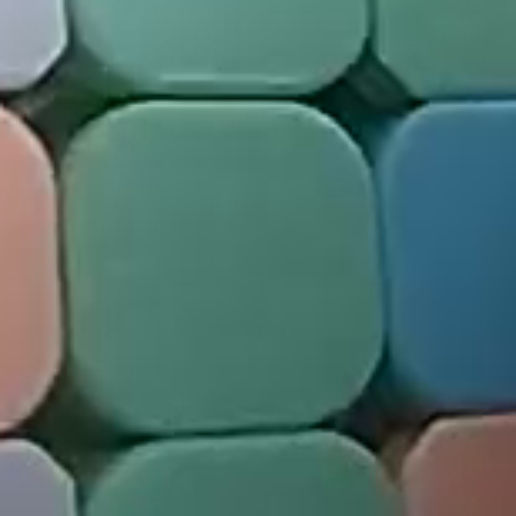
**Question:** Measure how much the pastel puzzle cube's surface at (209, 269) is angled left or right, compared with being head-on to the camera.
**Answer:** right by 20 degrees

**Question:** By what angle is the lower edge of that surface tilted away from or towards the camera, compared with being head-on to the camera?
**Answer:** towards the camera by 7 degrees

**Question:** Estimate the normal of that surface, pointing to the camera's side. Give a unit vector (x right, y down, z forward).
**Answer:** [0.36, -0.12, -0.93]

